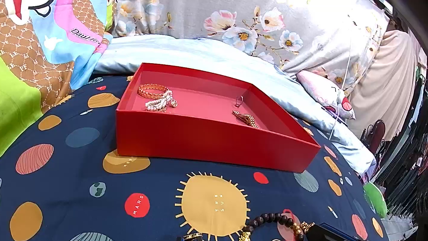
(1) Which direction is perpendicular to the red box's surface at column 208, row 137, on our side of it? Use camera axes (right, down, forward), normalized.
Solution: (0.22, 0.51, -0.83)
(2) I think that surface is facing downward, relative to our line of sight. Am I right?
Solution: Yep.
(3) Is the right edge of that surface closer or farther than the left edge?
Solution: Farther.
